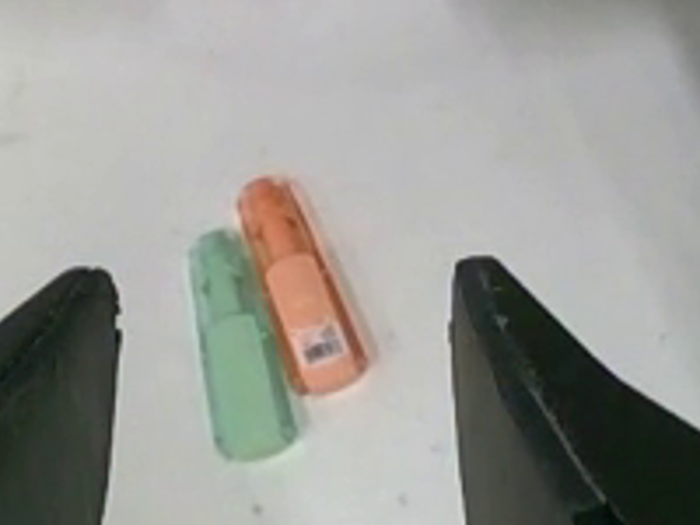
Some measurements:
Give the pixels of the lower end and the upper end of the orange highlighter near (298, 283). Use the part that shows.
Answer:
(340, 389) and (257, 180)
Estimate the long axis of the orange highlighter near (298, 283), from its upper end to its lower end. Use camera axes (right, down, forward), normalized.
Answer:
[0.34, 0.80, -0.50]
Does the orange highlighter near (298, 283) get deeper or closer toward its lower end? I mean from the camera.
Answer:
Closer
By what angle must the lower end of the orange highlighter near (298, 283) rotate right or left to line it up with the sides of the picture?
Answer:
Turn it 22° left
